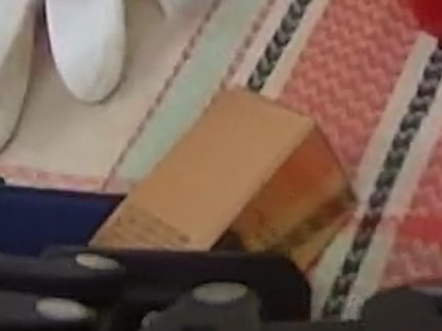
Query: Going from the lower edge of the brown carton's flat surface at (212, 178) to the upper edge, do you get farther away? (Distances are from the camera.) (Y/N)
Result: Y
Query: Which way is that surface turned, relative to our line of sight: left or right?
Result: left
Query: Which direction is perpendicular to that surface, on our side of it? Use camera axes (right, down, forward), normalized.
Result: (-0.43, -0.64, -0.63)
